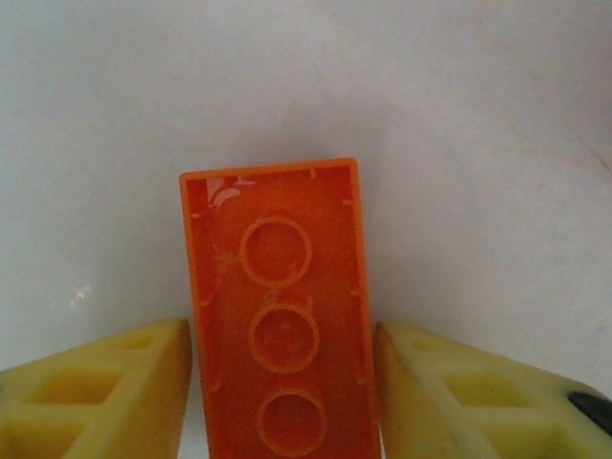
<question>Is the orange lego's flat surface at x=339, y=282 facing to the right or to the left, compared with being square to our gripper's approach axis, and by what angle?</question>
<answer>3 degrees left</answer>
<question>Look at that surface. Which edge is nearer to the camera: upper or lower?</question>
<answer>Upper</answer>
